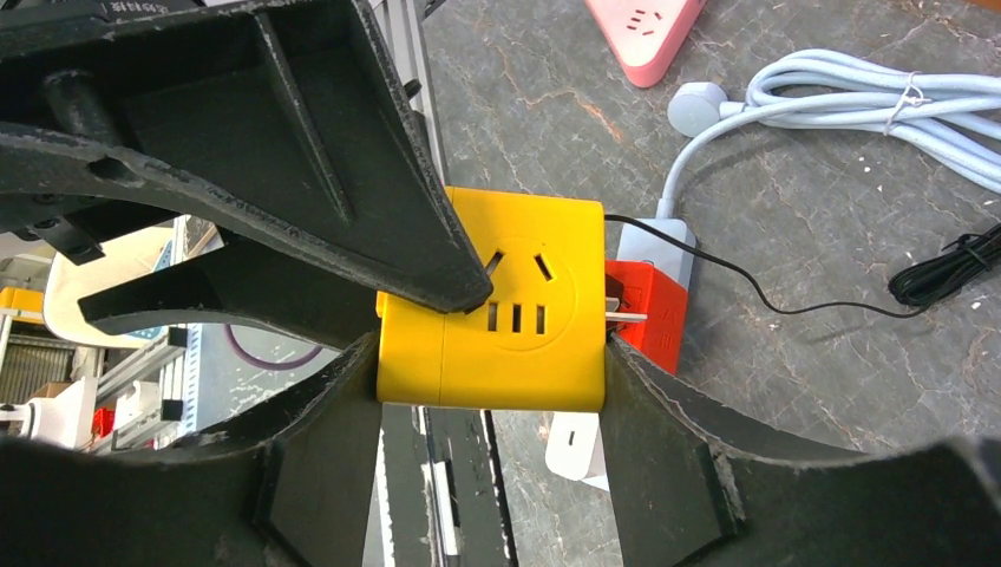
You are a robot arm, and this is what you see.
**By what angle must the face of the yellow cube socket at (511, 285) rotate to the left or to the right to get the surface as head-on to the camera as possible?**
Turn it left by 11°

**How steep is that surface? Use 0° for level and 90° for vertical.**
45°

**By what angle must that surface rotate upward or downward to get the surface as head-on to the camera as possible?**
Turn it down by 10°

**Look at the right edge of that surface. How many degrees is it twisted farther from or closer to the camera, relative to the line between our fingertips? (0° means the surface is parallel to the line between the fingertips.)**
Farther by 9°

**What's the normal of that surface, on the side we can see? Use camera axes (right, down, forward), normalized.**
x=0.16, y=-0.18, z=-0.97

